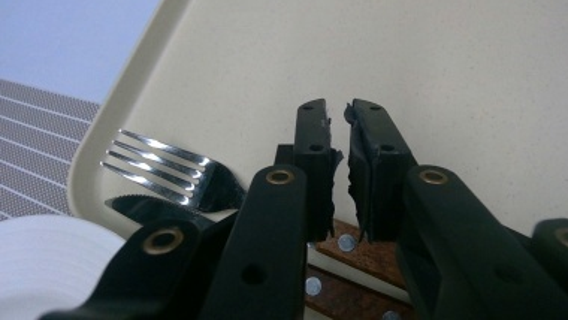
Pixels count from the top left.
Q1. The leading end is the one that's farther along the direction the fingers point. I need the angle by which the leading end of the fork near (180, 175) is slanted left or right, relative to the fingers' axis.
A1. left by 64 degrees

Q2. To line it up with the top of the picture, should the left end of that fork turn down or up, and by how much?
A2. turn it down by 24 degrees

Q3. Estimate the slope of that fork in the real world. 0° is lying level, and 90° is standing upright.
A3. 1 degree

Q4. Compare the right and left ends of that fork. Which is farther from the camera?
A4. left

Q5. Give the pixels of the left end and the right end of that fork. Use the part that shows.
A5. (111, 144) and (241, 202)

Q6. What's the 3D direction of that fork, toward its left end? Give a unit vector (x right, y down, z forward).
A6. [-0.84, -0.31, 0.44]

